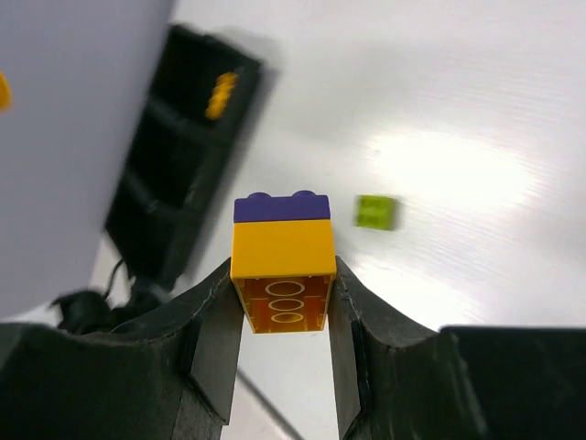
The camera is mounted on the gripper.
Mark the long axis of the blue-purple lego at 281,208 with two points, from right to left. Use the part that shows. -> 329,205 and 233,210
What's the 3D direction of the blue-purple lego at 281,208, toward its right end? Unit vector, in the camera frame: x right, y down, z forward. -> [1.00, -0.05, 0.08]
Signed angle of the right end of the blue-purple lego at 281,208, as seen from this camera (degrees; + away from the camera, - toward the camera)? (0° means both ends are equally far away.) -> 3
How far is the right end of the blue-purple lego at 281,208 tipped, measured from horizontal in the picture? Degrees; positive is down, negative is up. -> -3
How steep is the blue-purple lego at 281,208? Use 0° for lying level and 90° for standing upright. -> 46 deg
